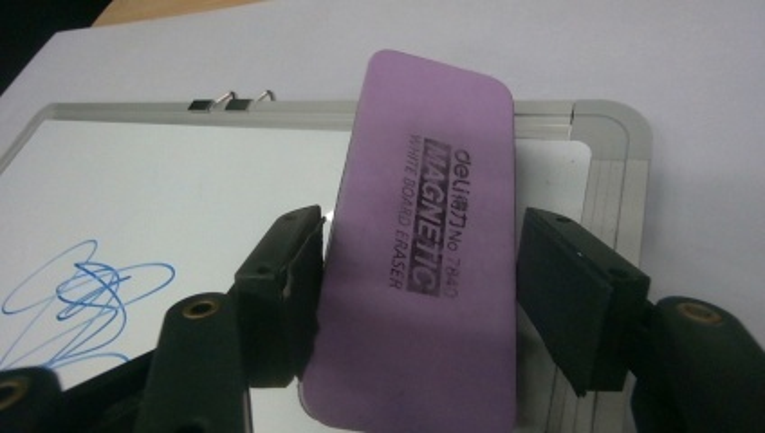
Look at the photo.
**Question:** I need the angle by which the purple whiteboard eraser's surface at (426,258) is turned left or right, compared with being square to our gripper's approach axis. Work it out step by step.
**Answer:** Normal (right, down, forward): x=0.10, y=-0.39, z=-0.92
Fingers: x=-0.01, y=-0.30, z=0.96
Result: Right by 7°.

